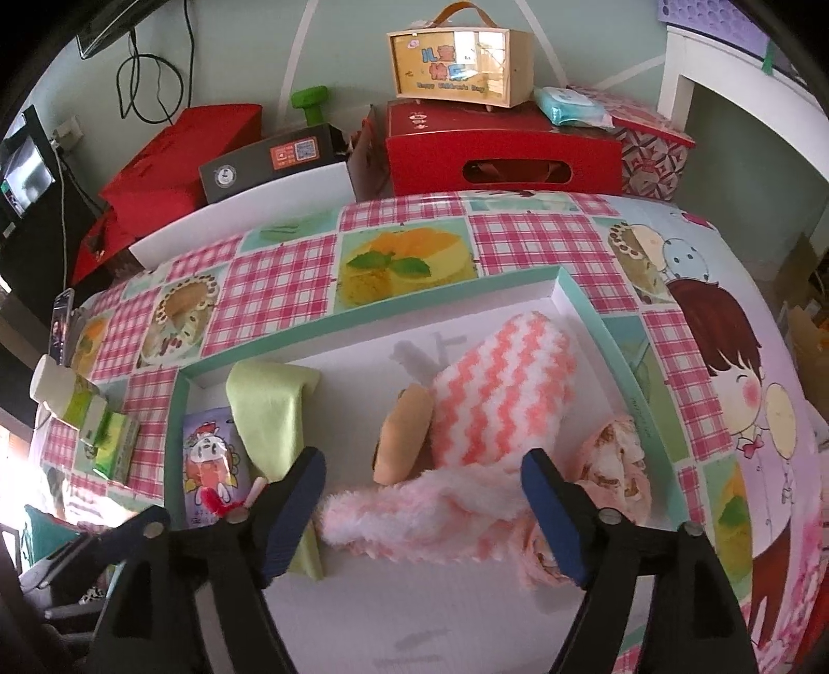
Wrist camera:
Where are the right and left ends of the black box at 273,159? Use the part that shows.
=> 346,138 and 202,187
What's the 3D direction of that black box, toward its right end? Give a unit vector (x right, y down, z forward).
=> (0.98, -0.18, 0.03)
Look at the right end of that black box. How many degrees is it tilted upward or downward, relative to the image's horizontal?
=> 19 degrees up
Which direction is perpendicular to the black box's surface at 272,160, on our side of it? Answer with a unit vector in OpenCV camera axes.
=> (0.13, 0.57, -0.81)
